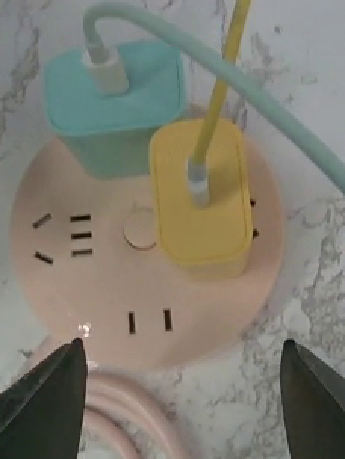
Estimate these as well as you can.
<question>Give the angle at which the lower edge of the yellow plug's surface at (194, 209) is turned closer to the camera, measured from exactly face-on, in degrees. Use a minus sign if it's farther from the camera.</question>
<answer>12</answer>
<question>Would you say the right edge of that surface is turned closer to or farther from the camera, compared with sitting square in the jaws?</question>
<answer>closer to the camera</answer>
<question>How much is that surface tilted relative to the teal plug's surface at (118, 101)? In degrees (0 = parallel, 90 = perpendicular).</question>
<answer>4°</answer>
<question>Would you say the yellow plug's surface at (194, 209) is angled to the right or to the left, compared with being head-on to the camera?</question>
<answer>to the left</answer>
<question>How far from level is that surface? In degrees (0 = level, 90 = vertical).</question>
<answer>4°</answer>
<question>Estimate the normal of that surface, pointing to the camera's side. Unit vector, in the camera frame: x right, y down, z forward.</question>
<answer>[-0.17, -0.17, -0.97]</answer>
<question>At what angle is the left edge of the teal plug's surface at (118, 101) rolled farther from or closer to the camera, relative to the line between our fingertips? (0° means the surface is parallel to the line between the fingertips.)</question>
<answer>5° farther from the camera</answer>
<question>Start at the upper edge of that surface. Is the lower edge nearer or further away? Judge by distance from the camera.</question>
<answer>nearer</answer>
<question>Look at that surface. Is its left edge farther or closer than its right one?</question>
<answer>farther</answer>
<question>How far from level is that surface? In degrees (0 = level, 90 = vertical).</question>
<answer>1°</answer>
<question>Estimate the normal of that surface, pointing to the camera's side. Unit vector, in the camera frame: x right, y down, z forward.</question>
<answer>[-0.11, -0.20, -0.97]</answer>
